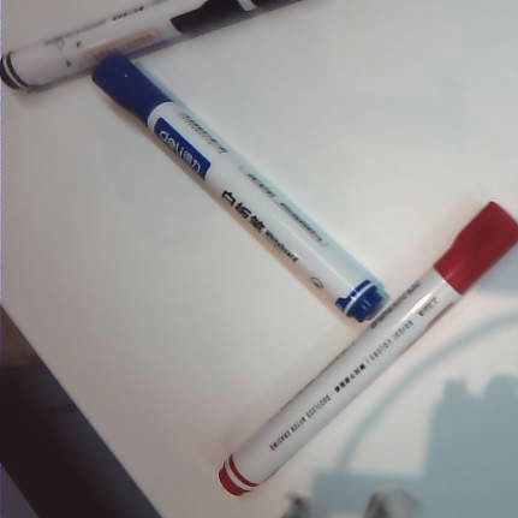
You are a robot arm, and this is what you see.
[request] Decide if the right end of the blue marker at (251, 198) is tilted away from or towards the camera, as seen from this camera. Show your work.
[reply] Ends: right (377, 309); left (100, 63)
Axis, left to right (right, down, forward): [0.69, 0.64, -0.34]
Result: Towards the camera.
